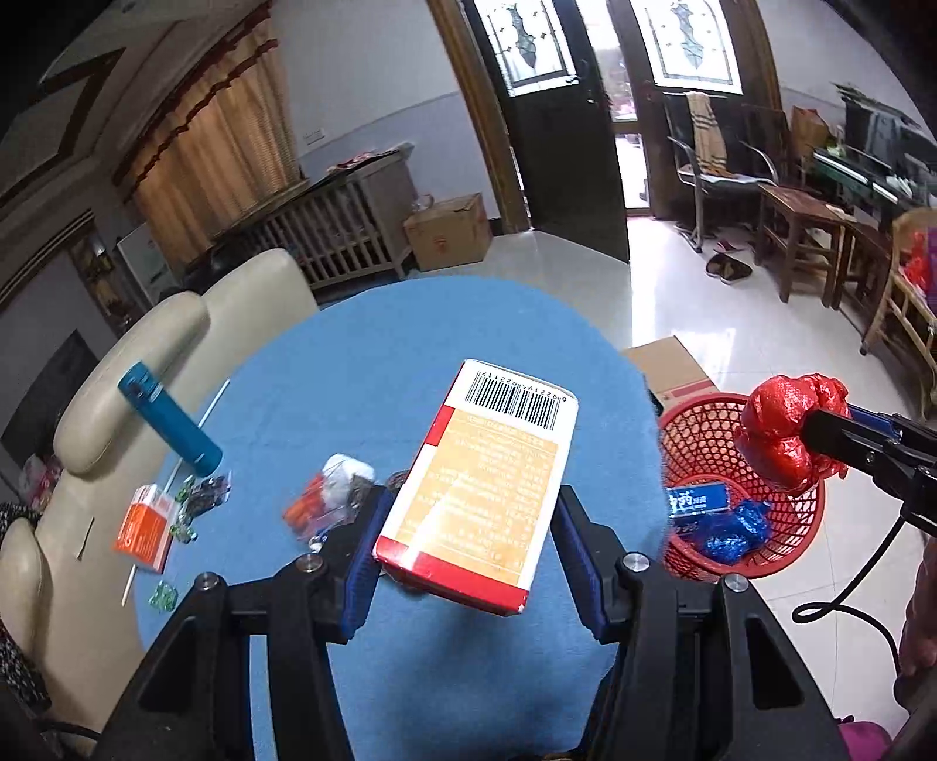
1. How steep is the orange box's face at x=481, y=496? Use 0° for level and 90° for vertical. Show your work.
Normal (right, down, forward): (0.09, -0.62, -0.78)
Up: (-0.28, -0.72, -0.63)
Result: 24 deg
